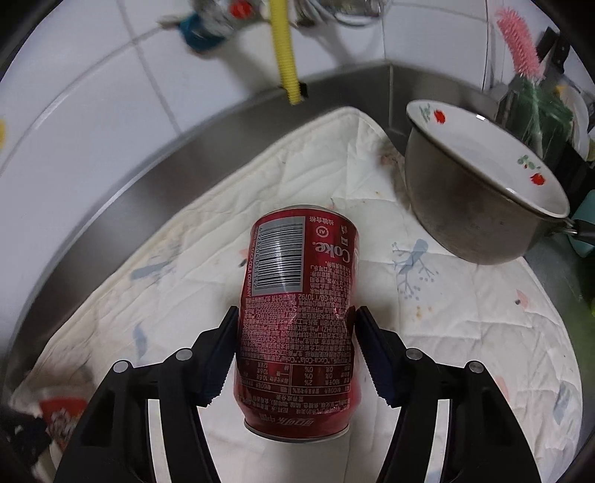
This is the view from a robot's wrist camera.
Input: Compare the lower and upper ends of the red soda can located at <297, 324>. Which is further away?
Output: upper
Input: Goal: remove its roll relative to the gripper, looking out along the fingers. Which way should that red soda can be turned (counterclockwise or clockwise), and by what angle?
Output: 0°
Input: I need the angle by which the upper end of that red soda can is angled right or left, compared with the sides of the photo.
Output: 0°
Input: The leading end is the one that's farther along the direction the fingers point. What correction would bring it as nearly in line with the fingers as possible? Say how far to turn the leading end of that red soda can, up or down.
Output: turn it down by 49°
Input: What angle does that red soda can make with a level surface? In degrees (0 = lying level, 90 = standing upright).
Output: 6°
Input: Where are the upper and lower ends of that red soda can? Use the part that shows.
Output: <297, 205> and <296, 442>
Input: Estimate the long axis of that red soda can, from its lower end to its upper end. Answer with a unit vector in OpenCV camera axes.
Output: x=0.00, y=-0.88, z=0.48
